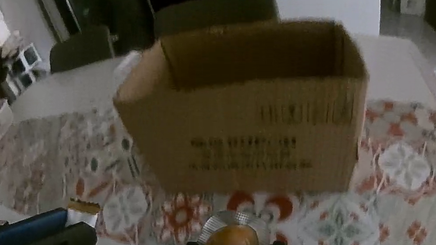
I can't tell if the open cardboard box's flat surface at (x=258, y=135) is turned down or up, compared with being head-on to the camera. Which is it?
Down

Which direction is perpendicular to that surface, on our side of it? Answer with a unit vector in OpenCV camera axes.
[-0.18, 0.66, -0.73]

